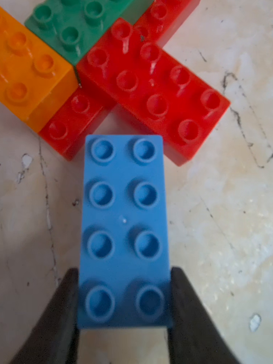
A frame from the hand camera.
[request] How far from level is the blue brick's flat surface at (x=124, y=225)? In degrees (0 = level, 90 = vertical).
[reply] 7°
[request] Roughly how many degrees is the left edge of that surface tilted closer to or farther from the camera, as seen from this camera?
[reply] 1° closer
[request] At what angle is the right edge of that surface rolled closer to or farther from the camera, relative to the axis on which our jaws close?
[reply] 1° farther
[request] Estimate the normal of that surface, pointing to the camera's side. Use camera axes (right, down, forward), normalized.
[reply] x=0.07, y=-0.20, z=-0.98
